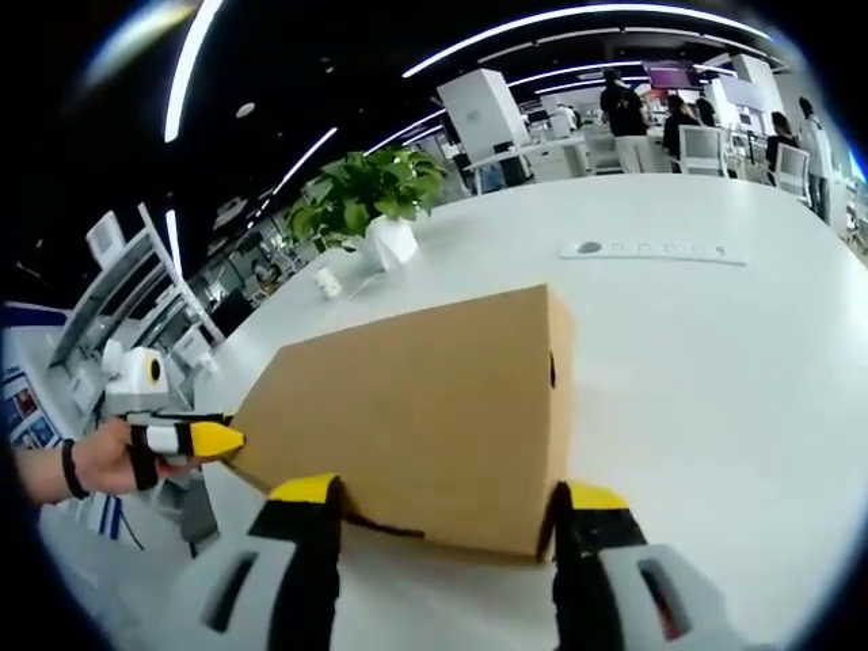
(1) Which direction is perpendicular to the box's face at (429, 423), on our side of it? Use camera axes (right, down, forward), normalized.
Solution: x=-0.42, y=-0.75, z=-0.52
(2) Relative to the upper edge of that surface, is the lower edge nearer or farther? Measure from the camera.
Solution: nearer
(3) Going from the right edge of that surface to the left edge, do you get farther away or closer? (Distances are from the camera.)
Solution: farther away
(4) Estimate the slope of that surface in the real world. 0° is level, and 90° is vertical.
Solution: 2°
